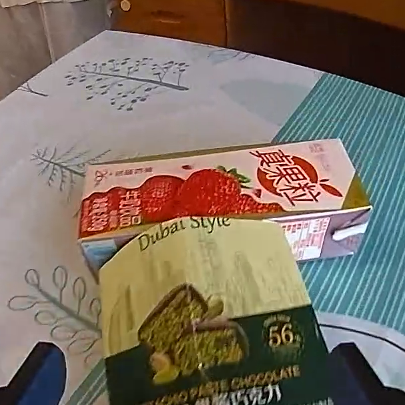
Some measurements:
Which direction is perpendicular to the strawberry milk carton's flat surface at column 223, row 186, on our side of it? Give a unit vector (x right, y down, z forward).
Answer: [-0.06, -0.67, -0.74]
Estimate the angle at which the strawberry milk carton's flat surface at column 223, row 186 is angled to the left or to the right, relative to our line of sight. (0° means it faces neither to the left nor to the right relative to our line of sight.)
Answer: 2 deg to the left.
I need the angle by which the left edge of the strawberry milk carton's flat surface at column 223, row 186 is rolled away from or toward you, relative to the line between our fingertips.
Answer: 4 deg away from me.
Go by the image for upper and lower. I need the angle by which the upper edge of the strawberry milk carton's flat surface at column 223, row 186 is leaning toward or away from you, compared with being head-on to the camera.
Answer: 45 deg away from me.
